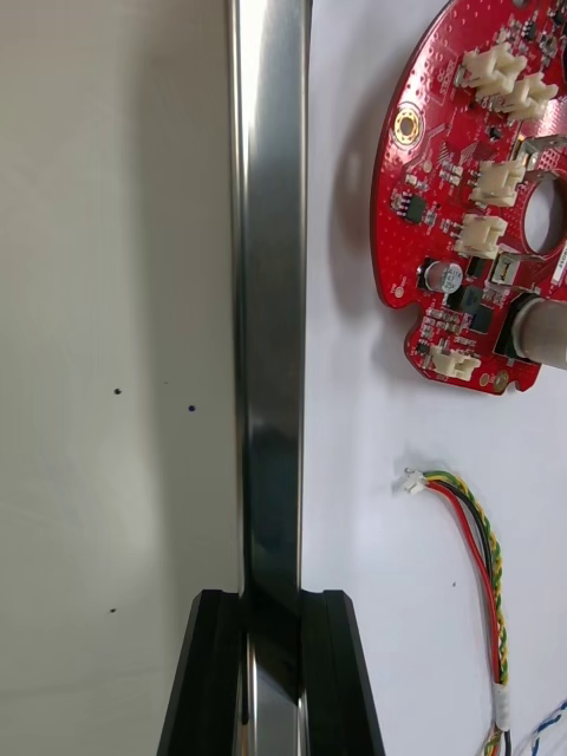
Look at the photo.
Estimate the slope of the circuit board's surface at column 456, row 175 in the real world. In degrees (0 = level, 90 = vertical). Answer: 3°
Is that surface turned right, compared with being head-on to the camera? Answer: Yes
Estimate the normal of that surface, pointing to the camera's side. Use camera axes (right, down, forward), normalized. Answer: x=0.34, y=0.27, z=-0.90
